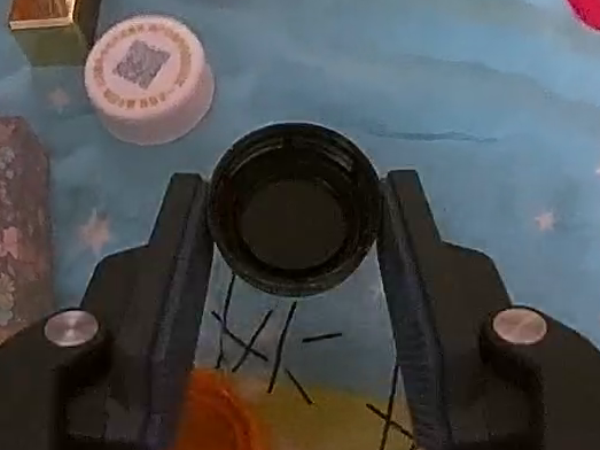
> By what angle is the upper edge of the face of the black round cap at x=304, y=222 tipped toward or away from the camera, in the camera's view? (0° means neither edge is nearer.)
1° toward the camera.
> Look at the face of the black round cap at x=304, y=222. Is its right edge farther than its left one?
Nope.
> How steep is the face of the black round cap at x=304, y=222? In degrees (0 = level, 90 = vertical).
23°.
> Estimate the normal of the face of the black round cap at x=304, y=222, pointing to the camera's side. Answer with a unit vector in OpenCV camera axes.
(-0.21, 0.03, -0.98)
